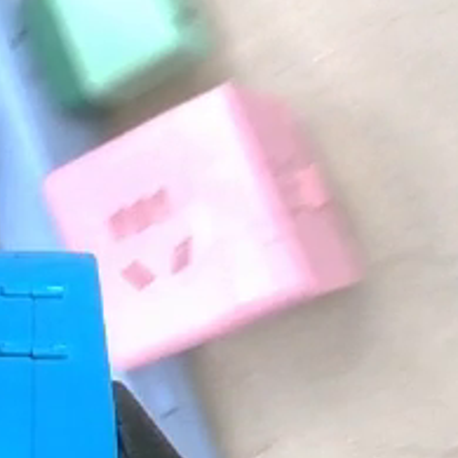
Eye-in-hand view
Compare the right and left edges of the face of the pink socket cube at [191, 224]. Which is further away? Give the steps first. Normal (right, down, forward): x=-0.29, y=0.02, z=-0.96
Result: left
